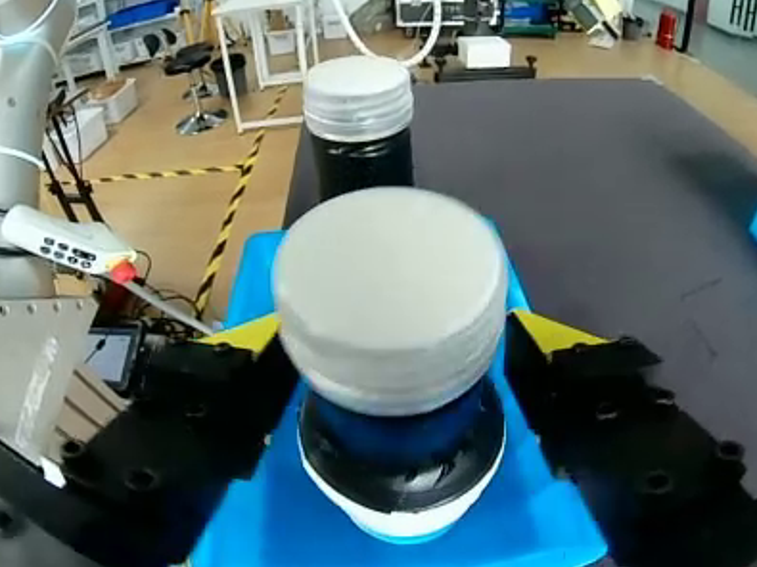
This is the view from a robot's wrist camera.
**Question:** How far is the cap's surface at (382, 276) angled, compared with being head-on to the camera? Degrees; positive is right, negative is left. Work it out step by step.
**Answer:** Normal (right, down, forward): [-0.09, -0.56, -0.82]
Result: -6

